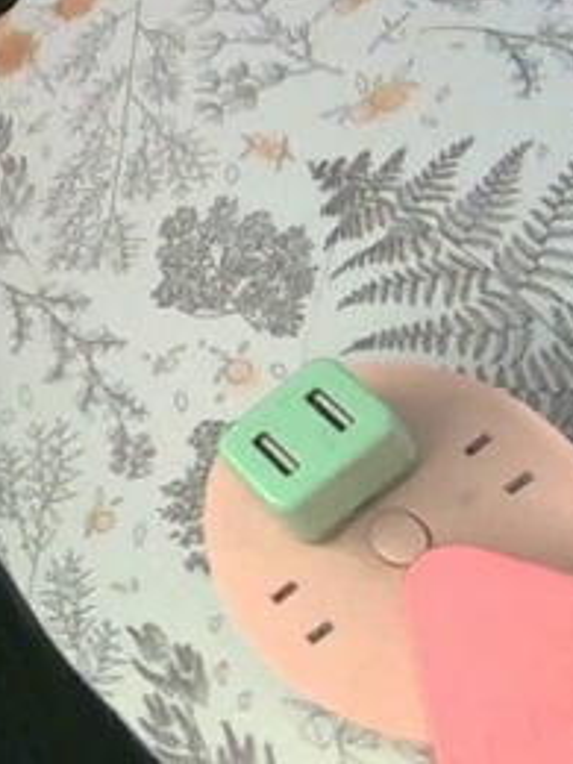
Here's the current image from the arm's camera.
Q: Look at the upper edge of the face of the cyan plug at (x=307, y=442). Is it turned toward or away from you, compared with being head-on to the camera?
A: away
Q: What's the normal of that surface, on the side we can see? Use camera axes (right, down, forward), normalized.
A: x=-0.18, y=-0.30, z=-0.94
